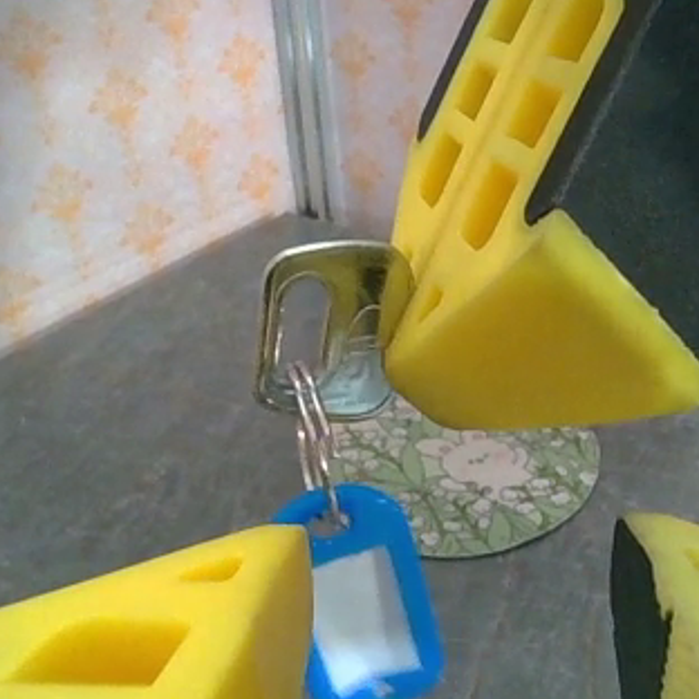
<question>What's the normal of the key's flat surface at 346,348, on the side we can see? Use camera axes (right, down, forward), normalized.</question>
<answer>[0.29, 0.34, -0.90]</answer>
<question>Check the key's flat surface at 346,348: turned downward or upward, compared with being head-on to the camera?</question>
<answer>down</answer>
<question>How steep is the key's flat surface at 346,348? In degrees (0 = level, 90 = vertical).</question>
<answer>80°</answer>
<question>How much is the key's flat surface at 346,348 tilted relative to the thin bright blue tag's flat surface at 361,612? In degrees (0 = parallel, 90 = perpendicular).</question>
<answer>28°</answer>
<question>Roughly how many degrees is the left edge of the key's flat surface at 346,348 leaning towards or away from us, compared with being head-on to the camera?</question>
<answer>18° towards</answer>
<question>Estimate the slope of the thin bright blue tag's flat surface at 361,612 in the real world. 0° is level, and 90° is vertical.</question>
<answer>63°</answer>
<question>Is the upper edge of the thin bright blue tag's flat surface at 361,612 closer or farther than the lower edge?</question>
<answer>closer</answer>
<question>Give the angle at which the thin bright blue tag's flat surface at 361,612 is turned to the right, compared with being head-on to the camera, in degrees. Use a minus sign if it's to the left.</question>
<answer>-6</answer>
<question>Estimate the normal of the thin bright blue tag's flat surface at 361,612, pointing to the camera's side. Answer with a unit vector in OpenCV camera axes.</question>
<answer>[-0.12, 0.10, -0.99]</answer>
